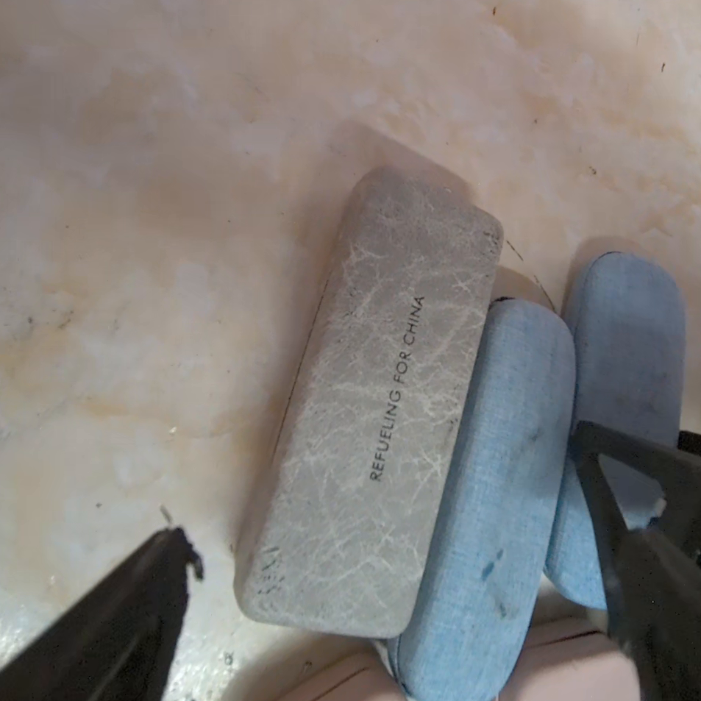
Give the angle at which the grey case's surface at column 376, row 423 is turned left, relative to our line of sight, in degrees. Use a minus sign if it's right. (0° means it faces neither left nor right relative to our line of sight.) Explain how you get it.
Normal (right, down, forward): x=0.32, y=0.04, z=-0.95
Result: -22
